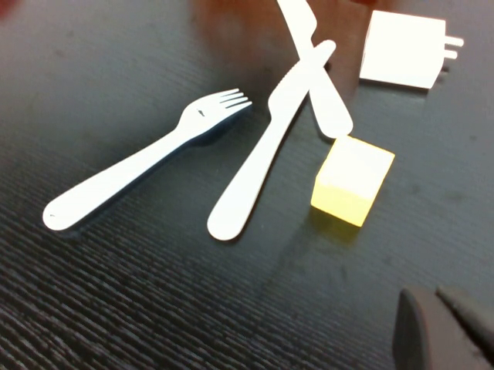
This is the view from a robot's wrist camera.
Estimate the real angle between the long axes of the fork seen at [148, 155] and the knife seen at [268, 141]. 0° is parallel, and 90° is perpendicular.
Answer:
27°
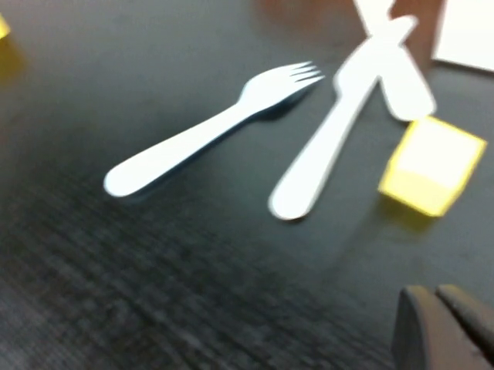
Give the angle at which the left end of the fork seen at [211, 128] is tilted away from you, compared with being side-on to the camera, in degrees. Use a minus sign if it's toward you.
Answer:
-11
